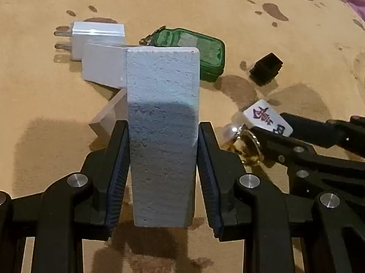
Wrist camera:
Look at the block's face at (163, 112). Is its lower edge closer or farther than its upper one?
farther

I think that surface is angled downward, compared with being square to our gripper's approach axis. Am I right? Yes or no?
no

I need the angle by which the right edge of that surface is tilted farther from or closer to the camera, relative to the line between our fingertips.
4° closer to the camera

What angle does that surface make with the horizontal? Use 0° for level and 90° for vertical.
47°

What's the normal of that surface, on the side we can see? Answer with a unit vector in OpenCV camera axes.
(0.02, 0.27, -0.96)

